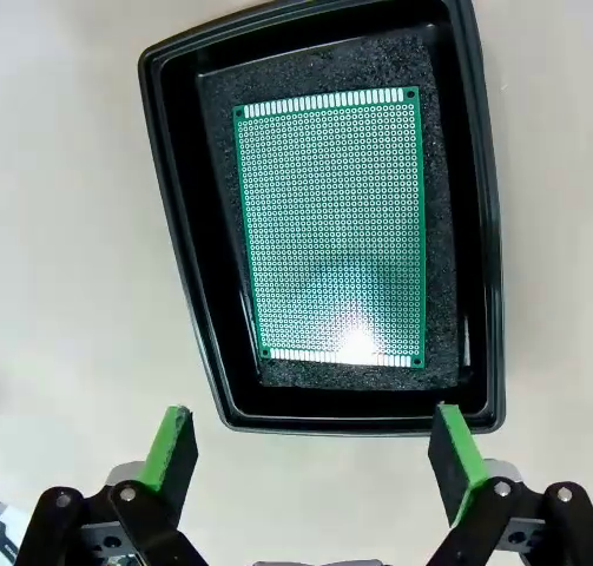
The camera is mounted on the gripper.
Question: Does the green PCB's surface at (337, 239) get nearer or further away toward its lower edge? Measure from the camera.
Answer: further away

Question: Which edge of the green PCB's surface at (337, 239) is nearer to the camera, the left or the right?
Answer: right

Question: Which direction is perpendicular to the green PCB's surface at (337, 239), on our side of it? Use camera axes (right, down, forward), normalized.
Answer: (-0.29, 0.31, -0.90)

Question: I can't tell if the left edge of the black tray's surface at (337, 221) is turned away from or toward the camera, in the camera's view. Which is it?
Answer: away

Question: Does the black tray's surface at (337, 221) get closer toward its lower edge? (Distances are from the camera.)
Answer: no

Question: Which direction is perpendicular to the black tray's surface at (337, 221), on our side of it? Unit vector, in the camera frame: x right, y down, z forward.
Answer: (-0.30, 0.31, -0.90)

